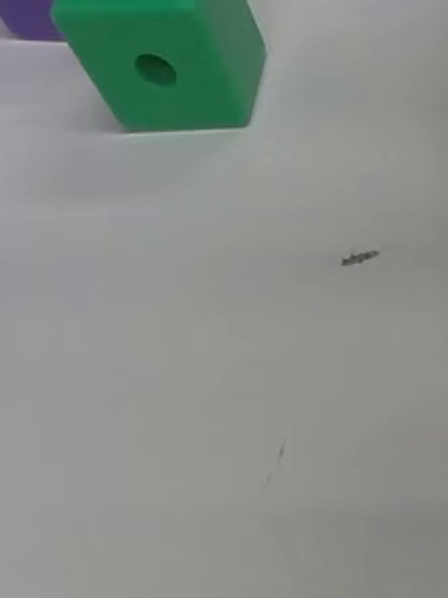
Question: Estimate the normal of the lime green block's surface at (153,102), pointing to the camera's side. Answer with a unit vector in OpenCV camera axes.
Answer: (-0.19, 0.74, -0.65)

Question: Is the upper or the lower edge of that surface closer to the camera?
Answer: Upper.

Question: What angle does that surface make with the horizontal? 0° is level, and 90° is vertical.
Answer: 89°.

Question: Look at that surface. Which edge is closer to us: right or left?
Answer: Right.

